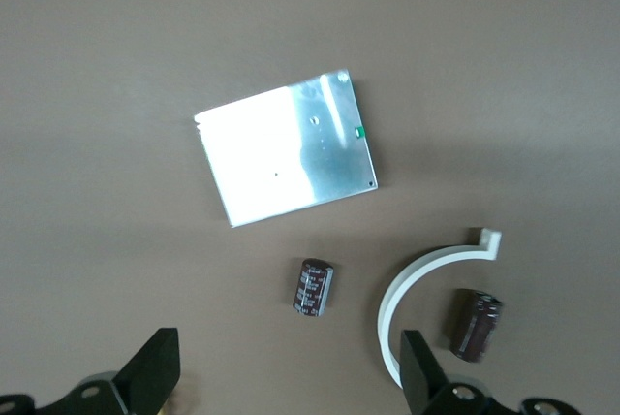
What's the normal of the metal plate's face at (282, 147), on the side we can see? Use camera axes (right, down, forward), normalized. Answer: x=-0.06, y=0.21, z=-0.98
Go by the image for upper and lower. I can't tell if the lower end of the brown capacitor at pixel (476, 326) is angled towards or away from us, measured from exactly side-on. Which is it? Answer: Away from us.
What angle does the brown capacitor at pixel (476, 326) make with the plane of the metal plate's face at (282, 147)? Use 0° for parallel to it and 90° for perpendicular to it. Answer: 5°.
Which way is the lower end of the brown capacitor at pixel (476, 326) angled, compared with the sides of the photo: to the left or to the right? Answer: To the left.
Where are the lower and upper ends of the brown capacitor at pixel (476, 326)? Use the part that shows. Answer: (464, 360) and (488, 293)
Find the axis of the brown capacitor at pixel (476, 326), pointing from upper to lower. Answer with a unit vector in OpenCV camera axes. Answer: x=-0.26, y=0.96, z=0.14
